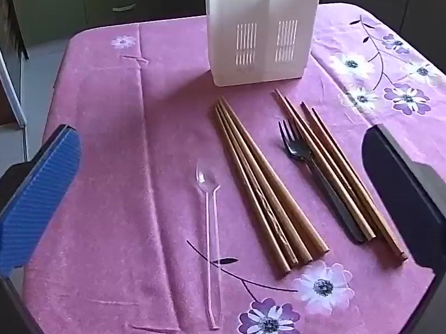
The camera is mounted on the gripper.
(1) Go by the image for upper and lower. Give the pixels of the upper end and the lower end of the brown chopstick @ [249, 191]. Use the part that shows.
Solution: [214, 105] and [285, 274]
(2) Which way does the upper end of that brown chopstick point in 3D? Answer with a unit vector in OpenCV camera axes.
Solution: [-0.27, -0.76, 0.60]
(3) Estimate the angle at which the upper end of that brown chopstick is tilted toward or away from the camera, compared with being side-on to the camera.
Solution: 34 degrees away
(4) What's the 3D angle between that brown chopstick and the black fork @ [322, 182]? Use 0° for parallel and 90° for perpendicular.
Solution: 3 degrees
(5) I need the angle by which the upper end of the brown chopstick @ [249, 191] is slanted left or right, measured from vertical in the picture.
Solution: 23 degrees left
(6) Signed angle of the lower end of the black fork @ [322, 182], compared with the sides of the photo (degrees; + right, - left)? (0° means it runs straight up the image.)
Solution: 34
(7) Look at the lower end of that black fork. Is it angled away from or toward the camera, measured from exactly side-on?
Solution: Toward
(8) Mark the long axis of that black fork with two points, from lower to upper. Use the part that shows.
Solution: [362, 242] and [280, 121]
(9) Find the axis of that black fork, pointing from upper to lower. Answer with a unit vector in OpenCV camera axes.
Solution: [0.32, 0.75, -0.57]
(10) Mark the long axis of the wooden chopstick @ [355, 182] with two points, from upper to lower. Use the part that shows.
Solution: [305, 101] and [403, 261]
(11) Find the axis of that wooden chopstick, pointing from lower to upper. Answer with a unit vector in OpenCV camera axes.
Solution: [-0.22, -0.76, 0.62]
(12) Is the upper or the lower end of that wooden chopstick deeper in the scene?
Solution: Upper
